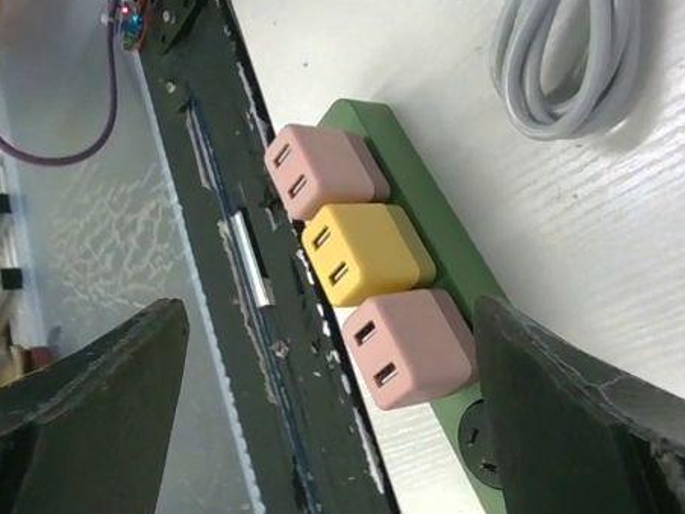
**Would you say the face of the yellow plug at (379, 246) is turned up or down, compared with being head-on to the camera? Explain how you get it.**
Normal (right, down, forward): x=0.52, y=-0.55, z=-0.65
Result: Up.

